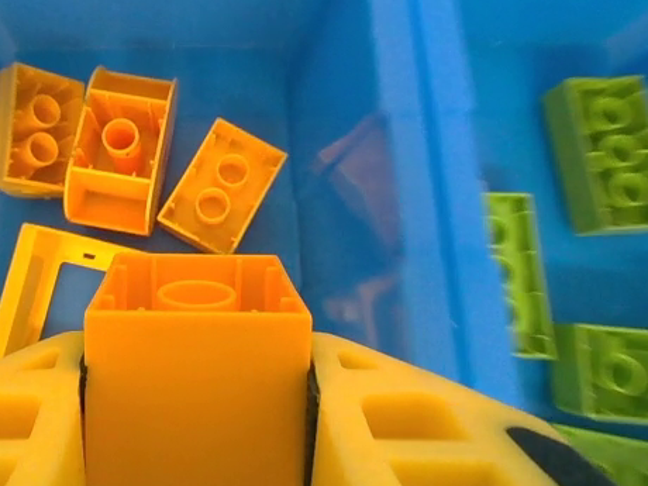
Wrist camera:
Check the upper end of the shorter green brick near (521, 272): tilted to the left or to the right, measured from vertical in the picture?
Left

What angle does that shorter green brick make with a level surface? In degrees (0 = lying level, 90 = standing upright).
1°

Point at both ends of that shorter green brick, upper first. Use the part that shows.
(503, 191) and (540, 358)

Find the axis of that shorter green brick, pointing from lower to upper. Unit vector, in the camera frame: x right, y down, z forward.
(-0.10, -0.99, 0.14)

